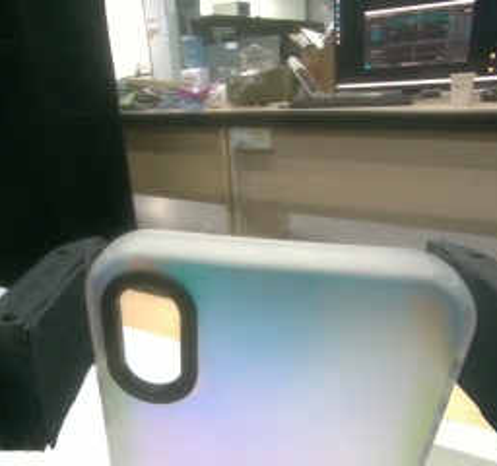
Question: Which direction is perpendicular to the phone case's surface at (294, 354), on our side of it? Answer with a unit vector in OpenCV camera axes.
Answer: [-0.03, 0.35, -0.94]

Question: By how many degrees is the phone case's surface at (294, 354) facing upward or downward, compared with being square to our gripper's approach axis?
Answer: 3° downward

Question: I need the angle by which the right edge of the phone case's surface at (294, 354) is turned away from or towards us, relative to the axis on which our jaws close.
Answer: 5° towards us

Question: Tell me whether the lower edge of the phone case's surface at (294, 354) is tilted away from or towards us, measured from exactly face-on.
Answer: away from us

